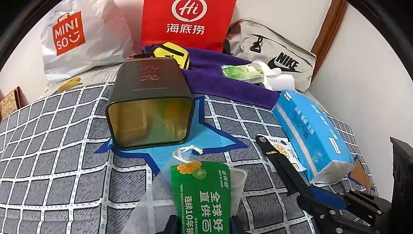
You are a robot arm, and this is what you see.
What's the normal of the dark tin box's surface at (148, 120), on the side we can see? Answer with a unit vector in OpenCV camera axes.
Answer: [0.27, 0.62, -0.73]
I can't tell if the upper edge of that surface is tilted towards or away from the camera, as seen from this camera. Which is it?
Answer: Towards the camera.
